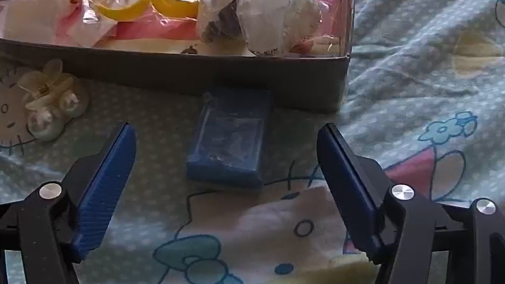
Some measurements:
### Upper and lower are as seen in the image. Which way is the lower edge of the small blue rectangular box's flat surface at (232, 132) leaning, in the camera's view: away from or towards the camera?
Towards.

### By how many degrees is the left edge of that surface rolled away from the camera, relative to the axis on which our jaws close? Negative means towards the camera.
7

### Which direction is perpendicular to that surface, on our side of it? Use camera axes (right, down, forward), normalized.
x=-0.05, y=-0.49, z=-0.87

